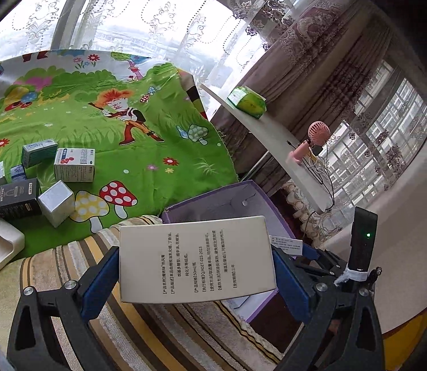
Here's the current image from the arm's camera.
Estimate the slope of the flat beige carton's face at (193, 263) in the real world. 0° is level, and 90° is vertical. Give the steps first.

Normal (right, down, forward): [0.11, -0.48, -0.87]
Up: [0.50, -0.62, -0.60]
Result: 29 deg.

